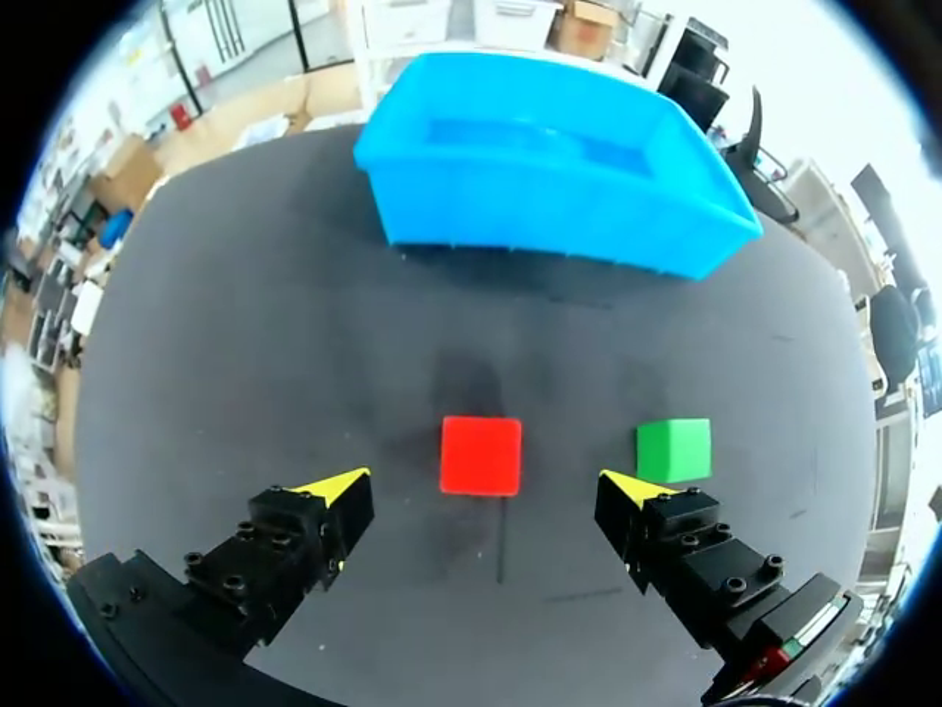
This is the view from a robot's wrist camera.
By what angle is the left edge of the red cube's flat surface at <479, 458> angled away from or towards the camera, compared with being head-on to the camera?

3 deg towards

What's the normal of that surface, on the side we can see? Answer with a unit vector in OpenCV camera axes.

(0.03, -0.29, -0.96)

